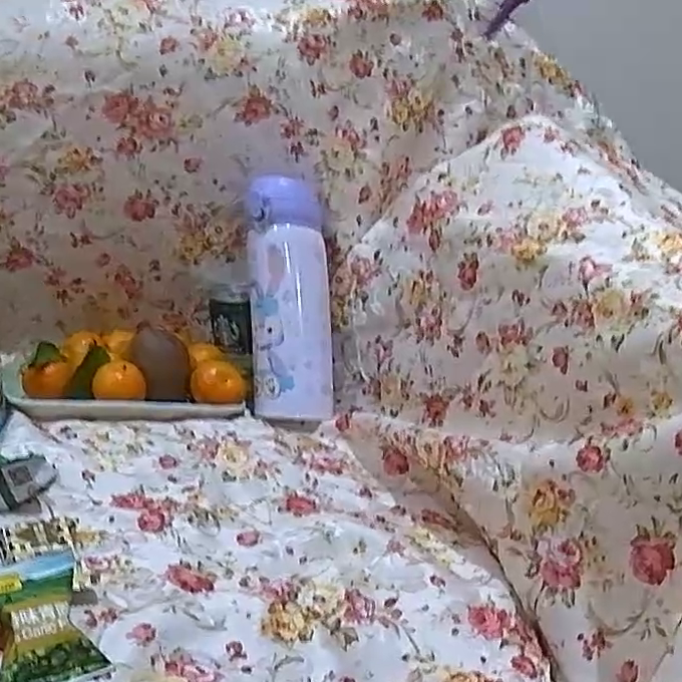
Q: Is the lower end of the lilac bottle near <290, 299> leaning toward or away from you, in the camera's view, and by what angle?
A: 8° toward
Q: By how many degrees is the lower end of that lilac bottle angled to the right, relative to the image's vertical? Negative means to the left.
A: 4
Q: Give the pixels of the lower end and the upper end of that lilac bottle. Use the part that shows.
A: <294, 425> and <279, 174>
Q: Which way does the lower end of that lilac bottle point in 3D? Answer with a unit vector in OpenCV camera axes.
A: [-0.01, 1.00, -0.09]
